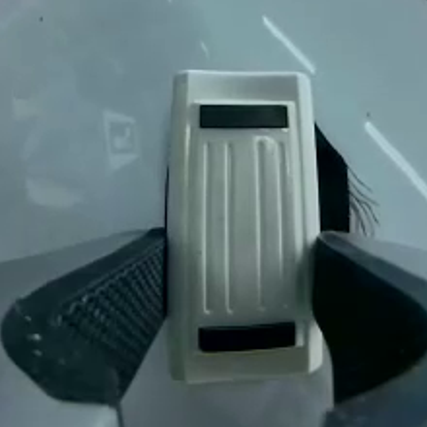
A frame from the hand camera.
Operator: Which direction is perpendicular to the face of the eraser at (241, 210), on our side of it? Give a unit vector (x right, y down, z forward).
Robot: [0.00, 0.14, -0.99]
